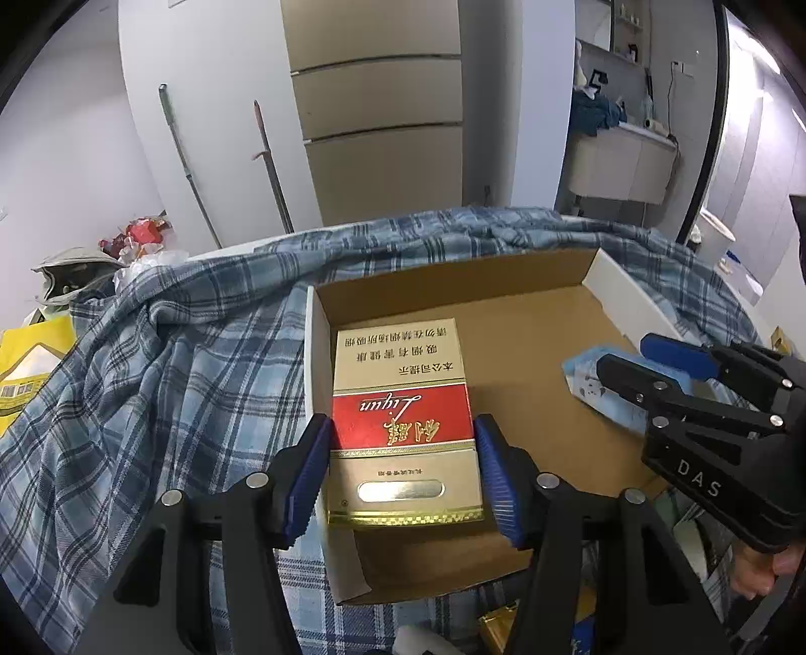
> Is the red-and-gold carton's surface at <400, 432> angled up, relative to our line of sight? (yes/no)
yes
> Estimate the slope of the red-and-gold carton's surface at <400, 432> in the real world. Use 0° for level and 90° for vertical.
8 deg
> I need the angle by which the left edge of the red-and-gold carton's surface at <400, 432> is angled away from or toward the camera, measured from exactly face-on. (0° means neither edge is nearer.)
9 deg away from the camera
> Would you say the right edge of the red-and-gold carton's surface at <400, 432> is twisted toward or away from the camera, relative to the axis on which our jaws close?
toward the camera
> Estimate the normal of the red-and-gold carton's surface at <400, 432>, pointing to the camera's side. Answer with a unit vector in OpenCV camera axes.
[-0.14, -0.59, -0.79]
